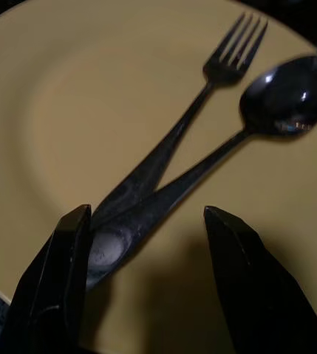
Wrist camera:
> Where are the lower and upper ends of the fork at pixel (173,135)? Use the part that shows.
(99,234) and (260,18)
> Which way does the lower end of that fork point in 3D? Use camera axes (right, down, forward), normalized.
x=-0.49, y=0.69, z=-0.54
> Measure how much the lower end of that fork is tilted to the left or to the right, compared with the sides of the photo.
37 degrees left
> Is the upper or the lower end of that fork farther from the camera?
upper
